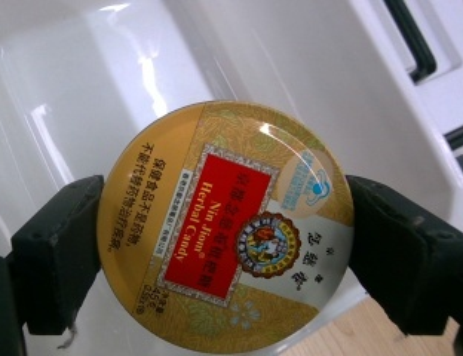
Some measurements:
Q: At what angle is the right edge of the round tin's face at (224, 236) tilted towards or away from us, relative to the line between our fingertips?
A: 1 degree away
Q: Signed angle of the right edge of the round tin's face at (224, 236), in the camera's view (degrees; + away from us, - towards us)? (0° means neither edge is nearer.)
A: 6
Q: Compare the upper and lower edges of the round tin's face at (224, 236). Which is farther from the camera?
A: lower
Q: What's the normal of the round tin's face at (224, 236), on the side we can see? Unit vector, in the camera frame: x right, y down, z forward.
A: (0.13, 0.09, -0.99)
